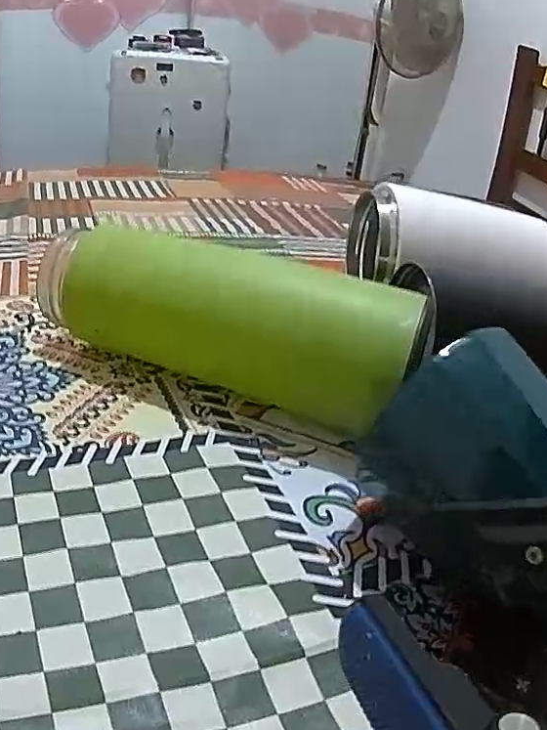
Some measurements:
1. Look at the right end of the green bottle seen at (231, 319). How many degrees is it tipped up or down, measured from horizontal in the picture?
down by 18 deg
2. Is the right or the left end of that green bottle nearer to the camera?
right
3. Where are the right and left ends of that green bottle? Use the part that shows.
(418, 385) and (41, 263)
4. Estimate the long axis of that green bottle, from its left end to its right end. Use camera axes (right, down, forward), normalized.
[0.92, 0.32, -0.24]
